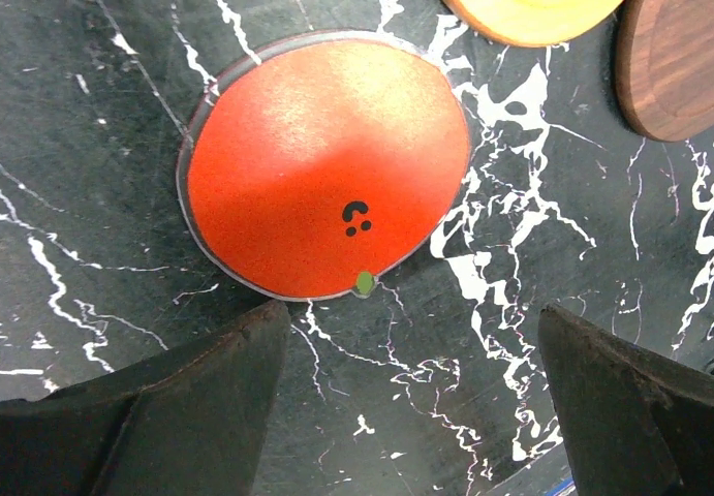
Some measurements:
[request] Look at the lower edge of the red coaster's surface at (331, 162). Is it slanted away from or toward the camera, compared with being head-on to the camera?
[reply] away
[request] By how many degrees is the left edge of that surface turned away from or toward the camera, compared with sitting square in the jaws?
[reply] 24° toward
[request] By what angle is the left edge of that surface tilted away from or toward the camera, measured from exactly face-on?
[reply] 15° toward
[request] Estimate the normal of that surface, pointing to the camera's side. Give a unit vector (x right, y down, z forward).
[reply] [0.29, 0.48, -0.83]
